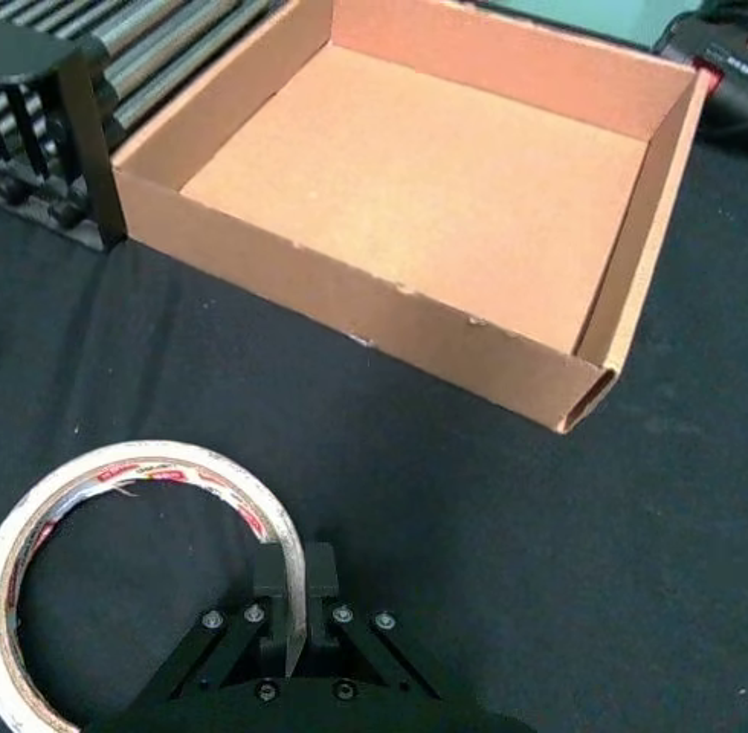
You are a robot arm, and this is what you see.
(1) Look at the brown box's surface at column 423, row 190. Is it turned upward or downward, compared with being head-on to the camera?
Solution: up
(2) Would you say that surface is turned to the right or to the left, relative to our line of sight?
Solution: right
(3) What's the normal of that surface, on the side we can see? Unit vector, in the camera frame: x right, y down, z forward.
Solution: x=0.14, y=-0.56, z=-0.81
